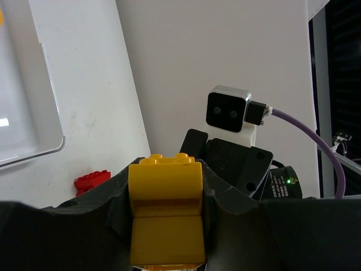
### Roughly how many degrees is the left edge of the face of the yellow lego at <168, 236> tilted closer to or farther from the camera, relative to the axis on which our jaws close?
Farther by 3°

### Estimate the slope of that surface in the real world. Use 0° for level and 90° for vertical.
81°

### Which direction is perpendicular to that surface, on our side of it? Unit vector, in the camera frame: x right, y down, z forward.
x=-0.07, y=-0.52, z=-0.85

